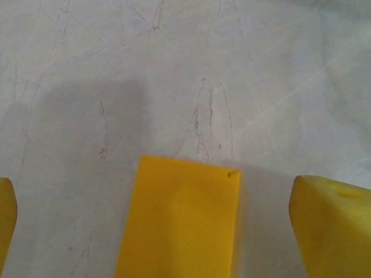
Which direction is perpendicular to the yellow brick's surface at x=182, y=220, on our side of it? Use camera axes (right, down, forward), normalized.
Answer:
[-0.20, -0.28, -0.94]
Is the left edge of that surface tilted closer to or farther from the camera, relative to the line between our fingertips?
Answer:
Farther
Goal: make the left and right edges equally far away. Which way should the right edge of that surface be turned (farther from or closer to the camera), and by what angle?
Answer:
Turn it farther from the camera by 12°
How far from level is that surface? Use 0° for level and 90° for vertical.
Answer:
1°
